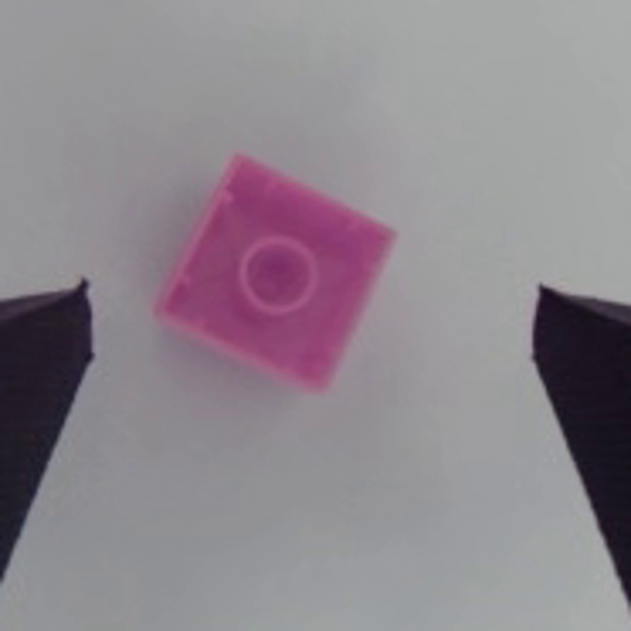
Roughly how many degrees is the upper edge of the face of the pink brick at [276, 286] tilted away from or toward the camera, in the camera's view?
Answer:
10 degrees away from the camera
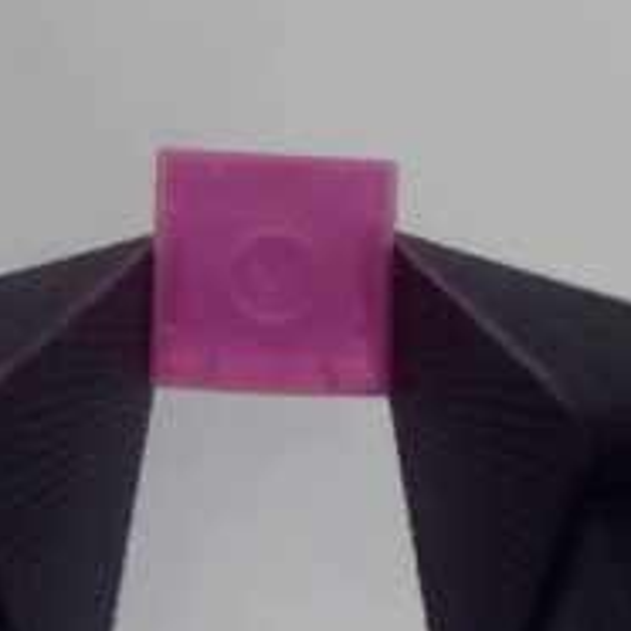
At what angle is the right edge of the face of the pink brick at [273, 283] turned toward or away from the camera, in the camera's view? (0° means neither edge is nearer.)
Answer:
0 degrees
